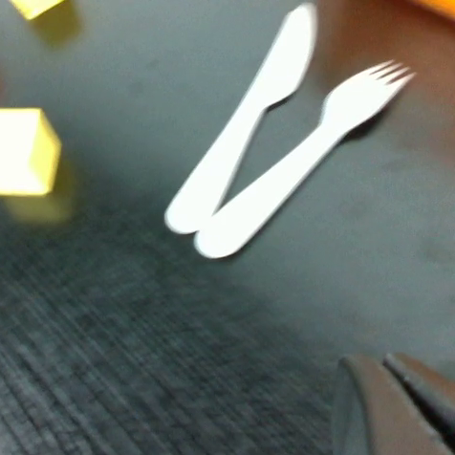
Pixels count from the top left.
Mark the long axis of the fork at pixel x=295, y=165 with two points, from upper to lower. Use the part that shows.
x=397, y=58 and x=205, y=259
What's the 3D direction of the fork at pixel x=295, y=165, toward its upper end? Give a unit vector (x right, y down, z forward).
x=0.65, y=-0.69, z=0.32
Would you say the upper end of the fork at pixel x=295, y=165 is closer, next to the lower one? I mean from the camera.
no
